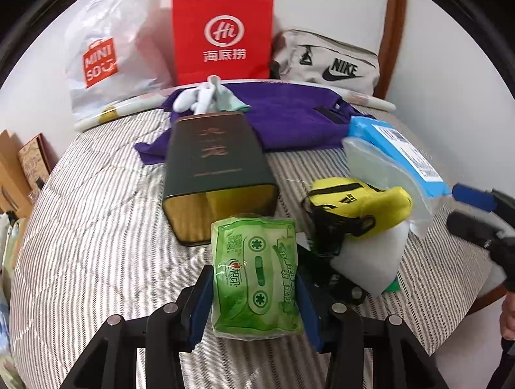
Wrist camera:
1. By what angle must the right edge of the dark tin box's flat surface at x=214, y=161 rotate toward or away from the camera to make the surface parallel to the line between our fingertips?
Turn it 3 degrees toward the camera
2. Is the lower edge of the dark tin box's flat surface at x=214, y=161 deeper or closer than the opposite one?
Closer
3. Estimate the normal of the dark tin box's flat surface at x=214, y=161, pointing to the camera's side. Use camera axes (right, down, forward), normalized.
(0.07, -0.68, -0.73)
